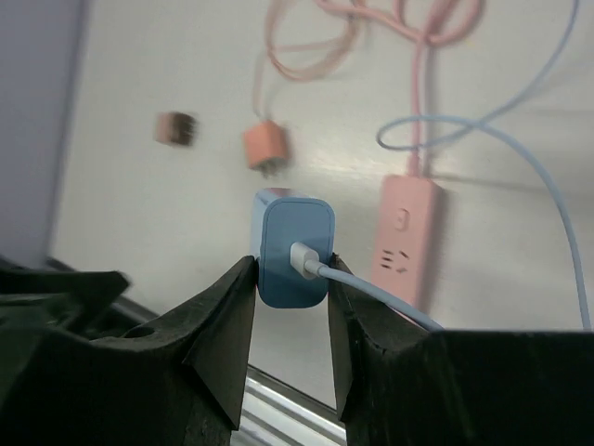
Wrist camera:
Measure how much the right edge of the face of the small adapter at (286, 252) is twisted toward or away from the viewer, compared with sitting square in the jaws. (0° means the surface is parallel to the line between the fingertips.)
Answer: away by 12 deg
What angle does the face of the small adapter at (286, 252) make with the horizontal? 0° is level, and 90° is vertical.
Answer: 44 deg
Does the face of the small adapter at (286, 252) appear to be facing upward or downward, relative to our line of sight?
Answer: down
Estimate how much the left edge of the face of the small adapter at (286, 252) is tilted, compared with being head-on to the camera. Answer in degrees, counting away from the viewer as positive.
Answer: -9
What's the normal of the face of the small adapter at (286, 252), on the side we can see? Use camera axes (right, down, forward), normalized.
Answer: (0.18, 0.10, -0.98)
